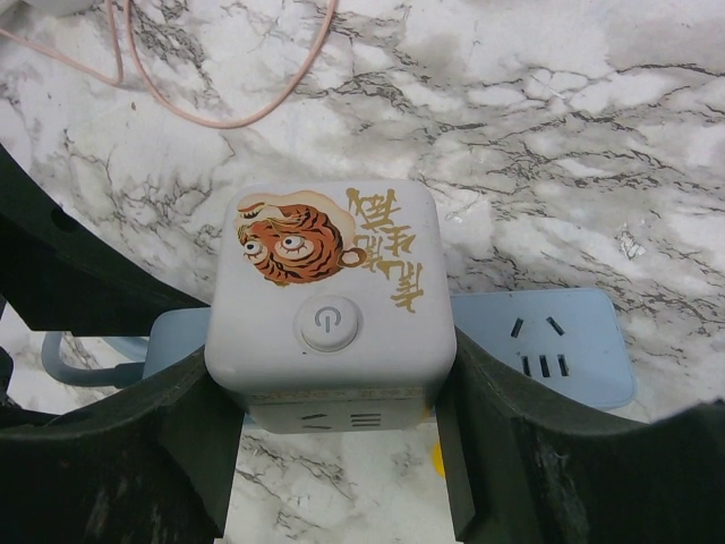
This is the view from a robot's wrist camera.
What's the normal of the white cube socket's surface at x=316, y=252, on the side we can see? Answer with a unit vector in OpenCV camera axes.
(0.00, -0.49, -0.87)
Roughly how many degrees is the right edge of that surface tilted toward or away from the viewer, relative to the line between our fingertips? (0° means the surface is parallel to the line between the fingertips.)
Away by 1 degree
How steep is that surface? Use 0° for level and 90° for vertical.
39 degrees
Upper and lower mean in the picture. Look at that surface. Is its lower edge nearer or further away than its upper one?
Nearer
